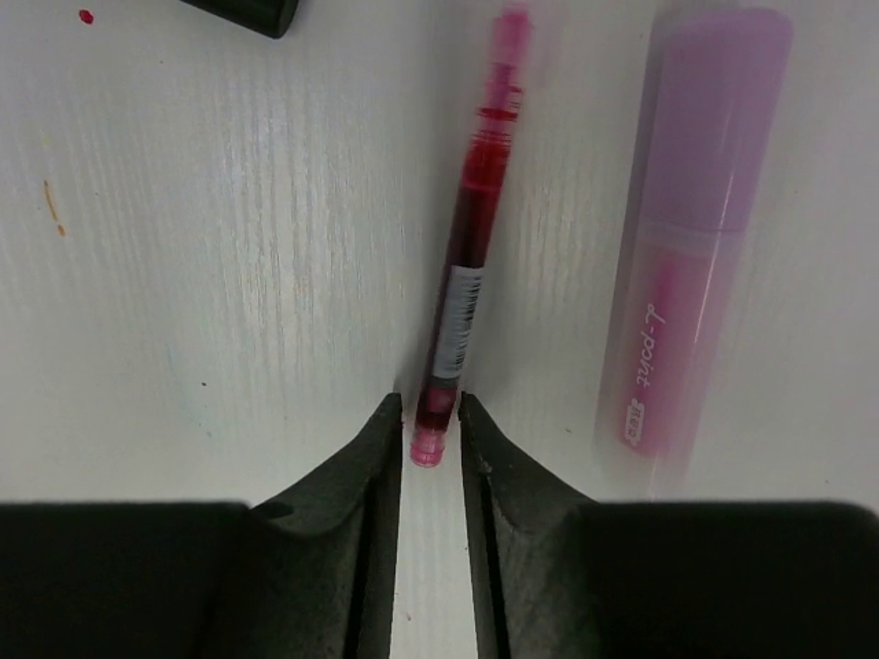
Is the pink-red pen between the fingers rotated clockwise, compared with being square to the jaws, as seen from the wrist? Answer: Yep.
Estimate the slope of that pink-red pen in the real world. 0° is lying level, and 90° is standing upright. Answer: 6 deg.
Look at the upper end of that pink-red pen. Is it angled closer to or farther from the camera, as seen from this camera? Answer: Closer to the camera.
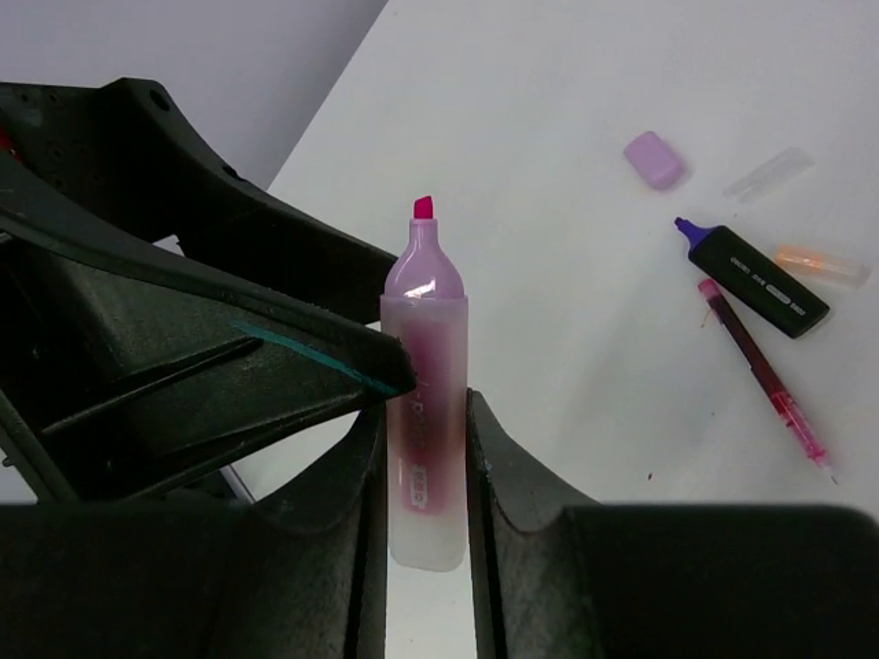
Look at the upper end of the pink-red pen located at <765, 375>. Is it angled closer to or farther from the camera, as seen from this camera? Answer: Farther from the camera.
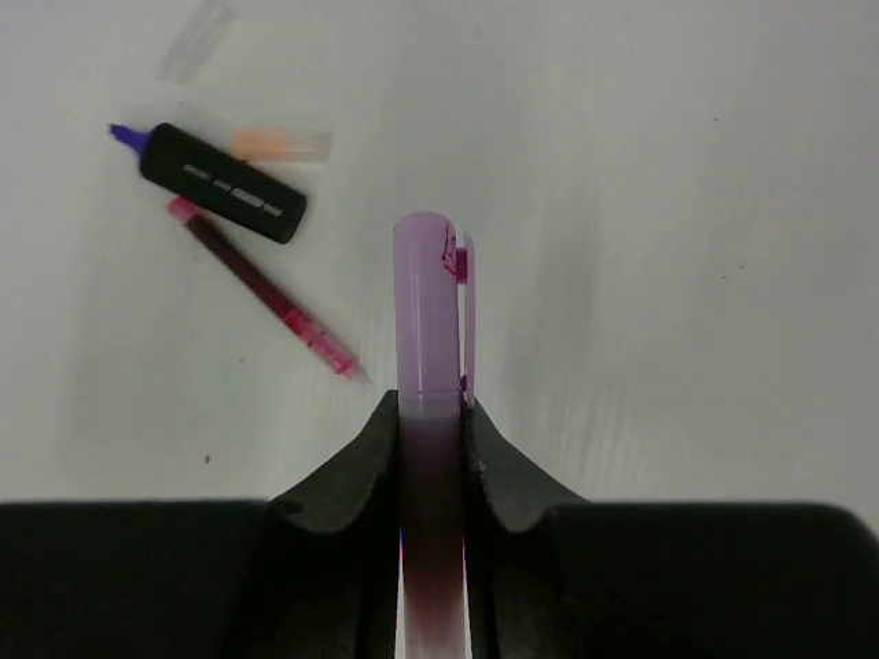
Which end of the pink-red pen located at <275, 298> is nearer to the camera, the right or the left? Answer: The right end.
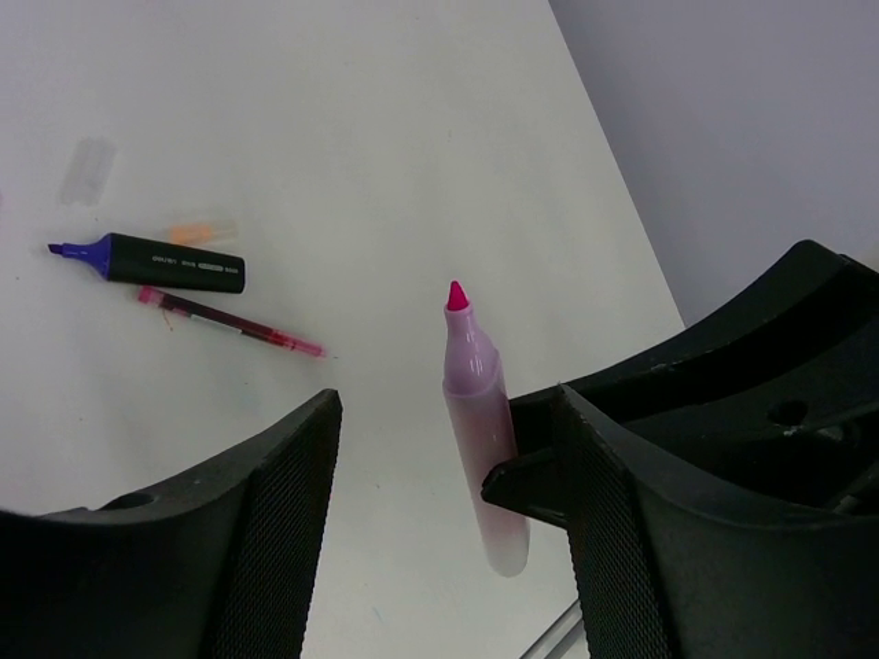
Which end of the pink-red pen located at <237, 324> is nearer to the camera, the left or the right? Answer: The left end.
